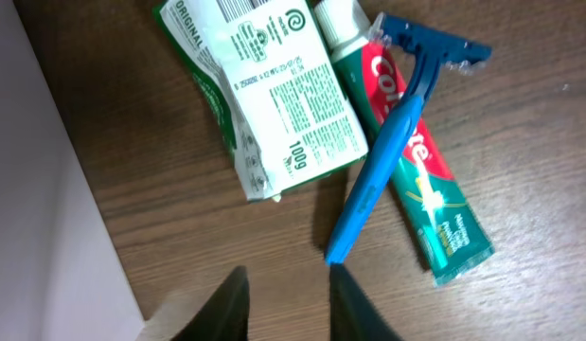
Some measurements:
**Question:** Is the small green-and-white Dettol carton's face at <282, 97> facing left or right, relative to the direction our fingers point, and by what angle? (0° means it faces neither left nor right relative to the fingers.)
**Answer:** 0°.

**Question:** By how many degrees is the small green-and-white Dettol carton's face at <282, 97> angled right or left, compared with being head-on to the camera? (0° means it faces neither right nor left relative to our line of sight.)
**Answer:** 0°.

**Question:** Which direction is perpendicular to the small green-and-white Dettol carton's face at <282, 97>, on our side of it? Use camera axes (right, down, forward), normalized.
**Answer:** [0.03, 0.25, -0.97]

